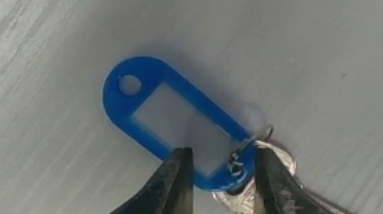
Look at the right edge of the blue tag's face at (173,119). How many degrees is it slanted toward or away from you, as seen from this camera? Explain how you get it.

Normal (right, down, forward): x=0.15, y=0.29, z=-0.95
Result: Away from me by 7 degrees

